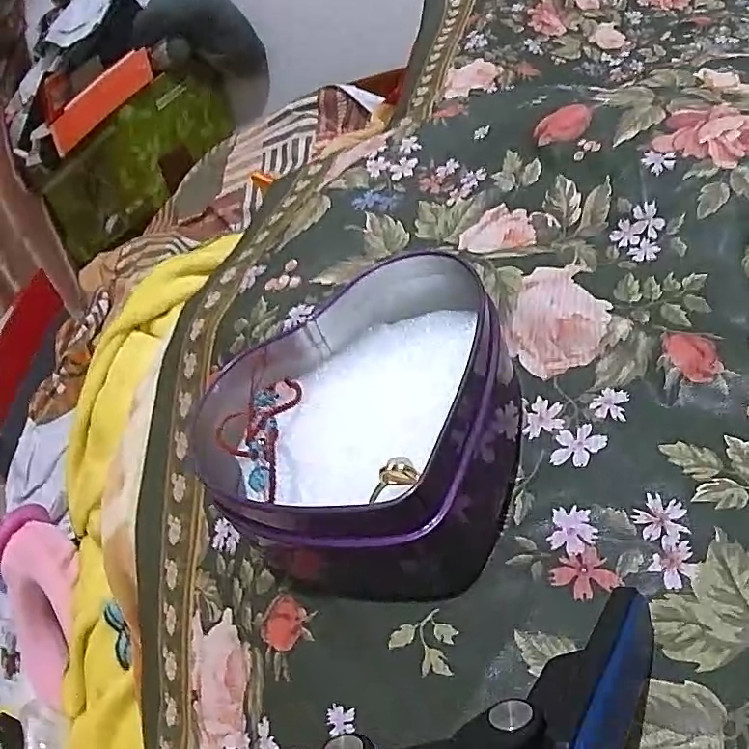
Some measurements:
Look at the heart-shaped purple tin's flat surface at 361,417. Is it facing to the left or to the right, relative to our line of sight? to the left
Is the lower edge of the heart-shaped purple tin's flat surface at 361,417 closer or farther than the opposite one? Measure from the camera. closer
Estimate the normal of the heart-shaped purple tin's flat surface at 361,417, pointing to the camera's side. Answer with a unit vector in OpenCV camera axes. (-0.41, -0.75, -0.52)
